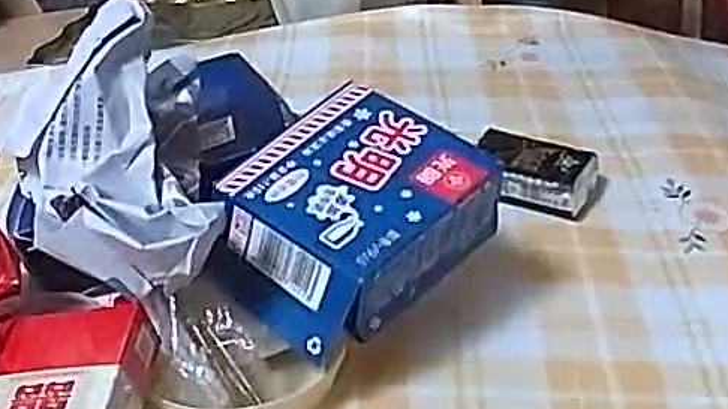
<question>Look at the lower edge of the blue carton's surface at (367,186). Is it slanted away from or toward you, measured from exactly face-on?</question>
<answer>Toward</answer>
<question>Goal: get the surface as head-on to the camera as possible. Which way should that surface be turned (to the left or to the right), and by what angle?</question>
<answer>Turn it right by 5°</answer>
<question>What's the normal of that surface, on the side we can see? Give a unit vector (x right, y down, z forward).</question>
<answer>x=-0.06, y=-0.71, z=-0.70</answer>
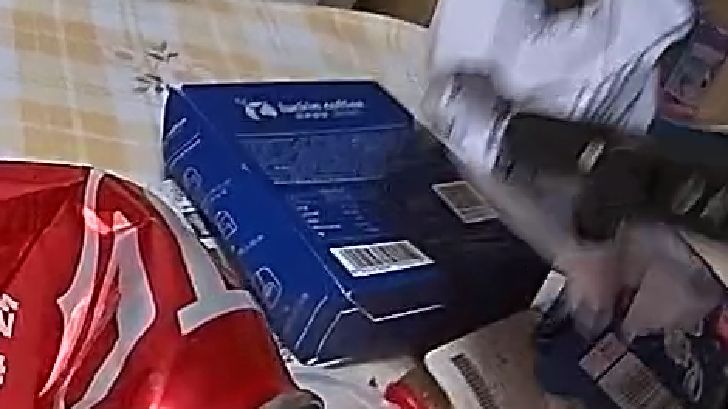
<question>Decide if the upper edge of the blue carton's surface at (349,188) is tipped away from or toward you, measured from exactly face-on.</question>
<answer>Away</answer>
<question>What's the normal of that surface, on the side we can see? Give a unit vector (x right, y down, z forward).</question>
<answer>x=0.32, y=-0.83, z=-0.46</answer>
